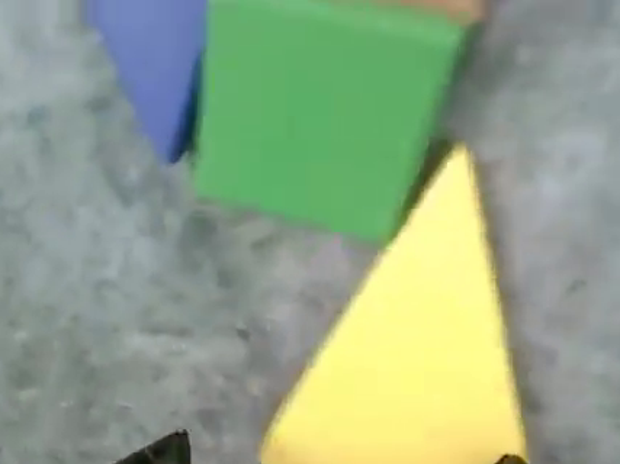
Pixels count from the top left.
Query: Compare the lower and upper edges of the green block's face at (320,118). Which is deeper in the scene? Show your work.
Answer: Normal (right, down, forward): [-0.11, 0.49, -0.87]
Result: The lower edge
